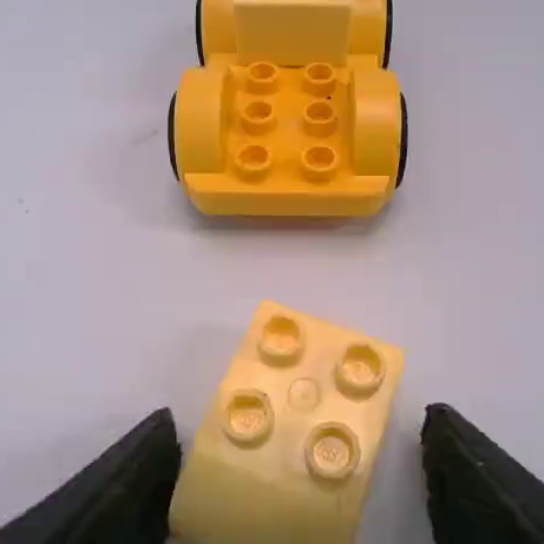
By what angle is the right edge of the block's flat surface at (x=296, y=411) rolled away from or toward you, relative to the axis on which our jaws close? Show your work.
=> Normal (right, down, forward): x=-0.07, y=-0.47, z=-0.88
Line between the fingertips: x=1.00, y=-0.01, z=-0.06
Result: toward me by 1°
